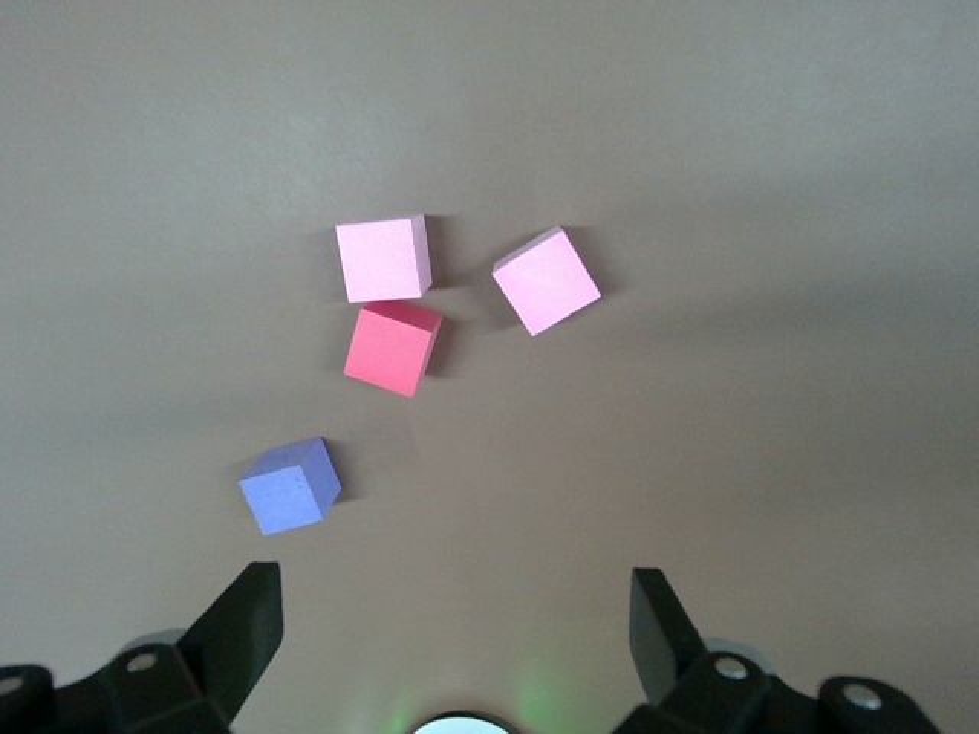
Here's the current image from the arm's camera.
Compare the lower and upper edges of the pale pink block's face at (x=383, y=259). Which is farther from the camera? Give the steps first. Normal (right, down, forward): [-0.06, 0.31, -0.95]
Result: The lower edge.
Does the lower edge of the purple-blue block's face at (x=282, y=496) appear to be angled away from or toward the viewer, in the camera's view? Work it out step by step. Normal (right, down, forward): [-0.03, 0.30, -0.95]
Result: Away from the viewer.
